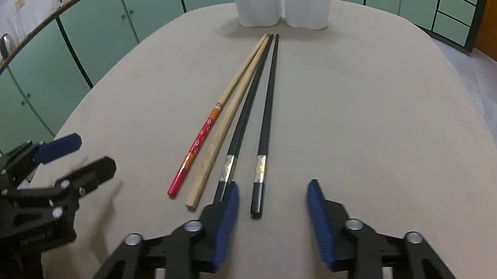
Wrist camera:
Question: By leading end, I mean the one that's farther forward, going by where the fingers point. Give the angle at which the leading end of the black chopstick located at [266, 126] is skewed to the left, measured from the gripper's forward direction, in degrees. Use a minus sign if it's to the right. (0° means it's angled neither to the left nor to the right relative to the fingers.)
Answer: -5

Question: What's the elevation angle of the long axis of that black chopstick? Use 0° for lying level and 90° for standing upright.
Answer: 0 deg

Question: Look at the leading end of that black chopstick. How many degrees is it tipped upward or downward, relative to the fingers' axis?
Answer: Upward by 35 deg

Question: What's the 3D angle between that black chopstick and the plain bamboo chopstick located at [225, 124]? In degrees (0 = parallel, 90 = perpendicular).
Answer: 7 deg

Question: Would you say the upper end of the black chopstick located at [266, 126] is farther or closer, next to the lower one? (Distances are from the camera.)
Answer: Farther

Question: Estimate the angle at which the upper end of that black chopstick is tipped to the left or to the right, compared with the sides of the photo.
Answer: To the right by 7 deg

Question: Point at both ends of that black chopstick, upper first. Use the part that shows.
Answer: [277, 34] and [255, 218]

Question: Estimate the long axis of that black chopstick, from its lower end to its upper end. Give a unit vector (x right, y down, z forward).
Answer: x=0.14, y=-0.79, z=0.60

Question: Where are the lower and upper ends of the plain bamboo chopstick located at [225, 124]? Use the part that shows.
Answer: [190, 209] and [265, 41]

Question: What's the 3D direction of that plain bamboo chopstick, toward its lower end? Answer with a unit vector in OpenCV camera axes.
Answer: x=-0.27, y=0.78, z=-0.56

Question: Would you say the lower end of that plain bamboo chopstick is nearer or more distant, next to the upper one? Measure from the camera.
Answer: Nearer

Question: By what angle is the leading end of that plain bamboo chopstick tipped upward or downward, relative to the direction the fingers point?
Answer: Upward by 36 deg

